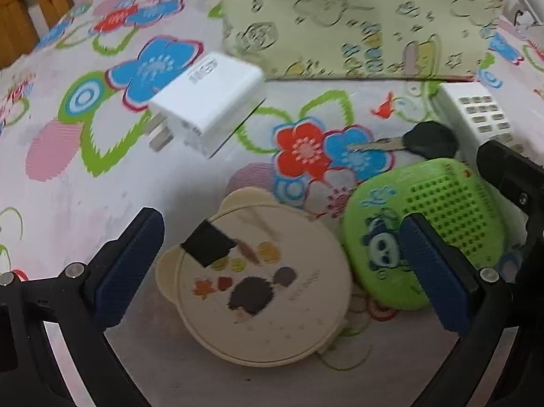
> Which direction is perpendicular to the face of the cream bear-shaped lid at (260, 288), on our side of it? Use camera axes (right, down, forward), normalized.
x=-0.03, y=-0.42, z=-0.91
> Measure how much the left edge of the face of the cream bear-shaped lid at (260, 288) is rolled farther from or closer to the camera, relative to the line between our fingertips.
2 deg farther from the camera.
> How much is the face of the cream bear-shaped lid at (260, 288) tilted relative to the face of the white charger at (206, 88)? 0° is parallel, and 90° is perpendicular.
4 deg.
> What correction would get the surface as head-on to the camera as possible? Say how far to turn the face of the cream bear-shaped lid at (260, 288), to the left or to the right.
Turn it 4 deg to the right.
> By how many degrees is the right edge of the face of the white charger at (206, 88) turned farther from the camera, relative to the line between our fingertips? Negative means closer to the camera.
2
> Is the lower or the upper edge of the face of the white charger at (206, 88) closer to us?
The lower edge.
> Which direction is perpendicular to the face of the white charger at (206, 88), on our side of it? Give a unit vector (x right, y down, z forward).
x=0.03, y=-0.42, z=-0.91
